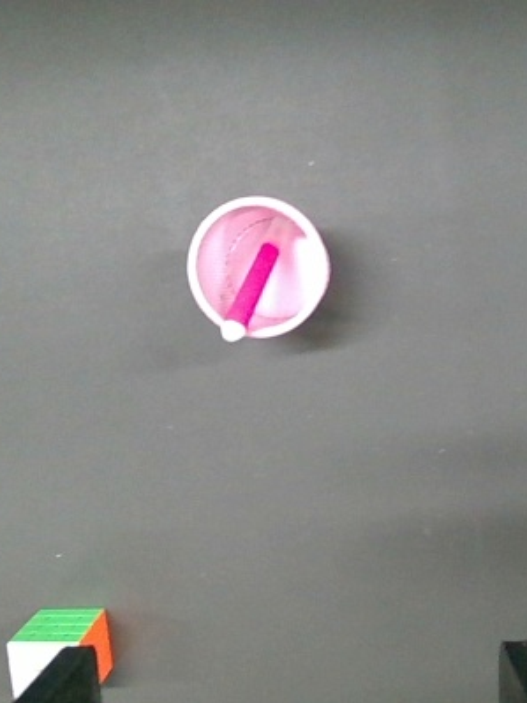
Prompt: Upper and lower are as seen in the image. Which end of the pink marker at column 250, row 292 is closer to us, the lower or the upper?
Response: The lower end.

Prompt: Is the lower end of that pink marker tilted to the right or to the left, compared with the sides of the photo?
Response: To the left.

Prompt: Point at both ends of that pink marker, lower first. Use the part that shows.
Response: column 227, row 340 and column 273, row 243

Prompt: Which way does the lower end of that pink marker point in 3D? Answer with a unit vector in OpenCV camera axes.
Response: (-0.32, 0.73, -0.60)

